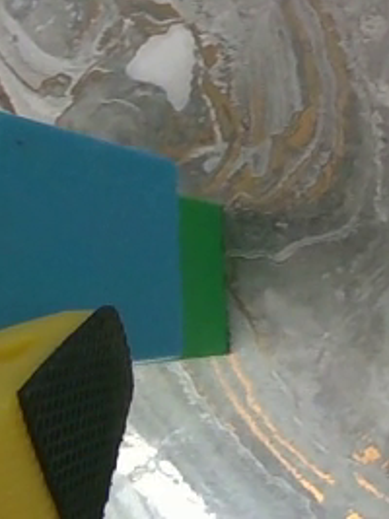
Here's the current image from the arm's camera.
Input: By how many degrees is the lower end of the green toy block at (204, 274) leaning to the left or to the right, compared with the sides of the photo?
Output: 1 deg to the right
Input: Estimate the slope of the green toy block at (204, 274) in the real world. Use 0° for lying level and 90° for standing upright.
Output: 6 deg
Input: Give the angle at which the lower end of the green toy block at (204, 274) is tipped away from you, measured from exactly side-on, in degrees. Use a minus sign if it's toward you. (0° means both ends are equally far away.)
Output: -13
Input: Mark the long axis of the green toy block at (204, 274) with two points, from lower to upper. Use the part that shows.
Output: (205, 356) and (202, 195)
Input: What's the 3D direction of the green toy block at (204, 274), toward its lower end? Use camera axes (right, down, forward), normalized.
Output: x=0.04, y=0.97, z=-0.24
